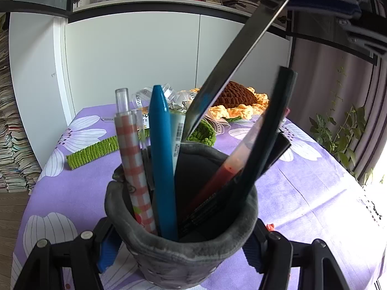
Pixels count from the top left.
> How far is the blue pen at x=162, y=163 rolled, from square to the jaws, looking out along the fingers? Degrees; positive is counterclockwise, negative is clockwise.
3
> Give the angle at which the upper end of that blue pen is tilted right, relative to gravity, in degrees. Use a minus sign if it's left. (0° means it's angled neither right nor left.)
-3
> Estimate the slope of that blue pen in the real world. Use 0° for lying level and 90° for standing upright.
64 degrees.
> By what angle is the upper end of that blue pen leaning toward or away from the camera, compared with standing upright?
Away from the camera by 26 degrees.
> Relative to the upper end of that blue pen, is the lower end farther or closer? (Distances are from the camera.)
Farther.
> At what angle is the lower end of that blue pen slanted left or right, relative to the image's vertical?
Right by 4 degrees.
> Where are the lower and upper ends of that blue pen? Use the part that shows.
x=169, y=241 and x=157, y=85
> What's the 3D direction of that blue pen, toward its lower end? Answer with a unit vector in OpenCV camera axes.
(0.04, 0.99, 0.13)
